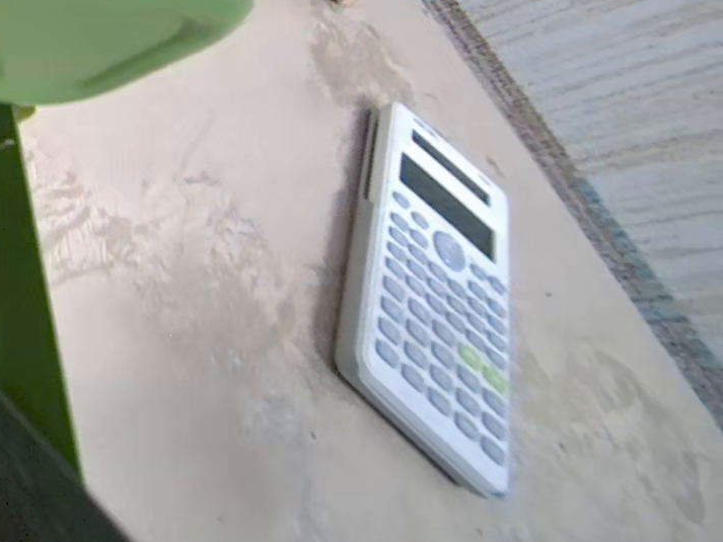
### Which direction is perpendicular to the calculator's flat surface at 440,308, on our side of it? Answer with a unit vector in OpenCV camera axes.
[0.82, -0.25, -0.51]

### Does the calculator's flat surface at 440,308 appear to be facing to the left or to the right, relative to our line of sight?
Right

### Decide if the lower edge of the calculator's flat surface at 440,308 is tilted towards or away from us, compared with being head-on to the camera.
Towards

